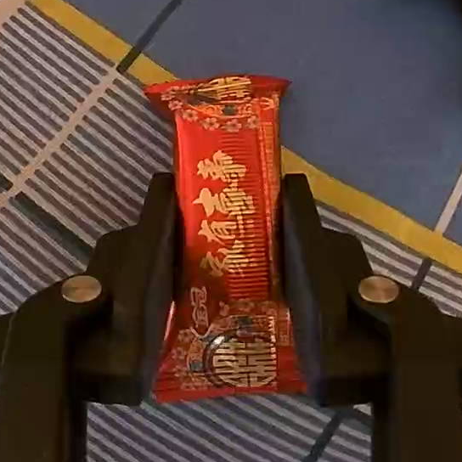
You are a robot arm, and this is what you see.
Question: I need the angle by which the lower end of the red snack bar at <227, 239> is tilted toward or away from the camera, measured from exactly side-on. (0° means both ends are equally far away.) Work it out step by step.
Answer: Ends: lower <230, 400>; upper <225, 76>
Axis, upper to lower (right, down, forward): [0.02, 1.00, -0.04]
Result: 1 degree toward

